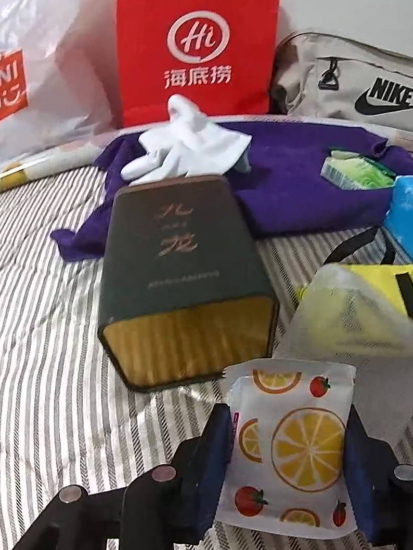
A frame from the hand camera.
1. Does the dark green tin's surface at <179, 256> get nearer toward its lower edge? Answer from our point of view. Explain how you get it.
Normal (right, down, forward): x=-0.06, y=-0.73, z=-0.68
Result: yes
